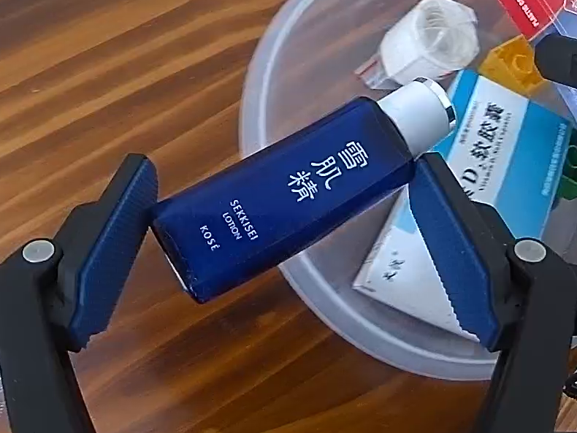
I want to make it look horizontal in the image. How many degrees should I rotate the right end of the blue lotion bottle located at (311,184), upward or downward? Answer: turn it 31 deg down
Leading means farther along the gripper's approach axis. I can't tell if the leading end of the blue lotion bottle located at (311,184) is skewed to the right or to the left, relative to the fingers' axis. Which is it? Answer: right
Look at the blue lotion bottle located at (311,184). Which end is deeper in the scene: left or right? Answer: right
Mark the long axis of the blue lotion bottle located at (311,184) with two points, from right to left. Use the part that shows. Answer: (446,94) and (170,262)
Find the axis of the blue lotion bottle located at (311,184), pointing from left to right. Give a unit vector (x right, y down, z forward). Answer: [0.84, -0.52, 0.14]
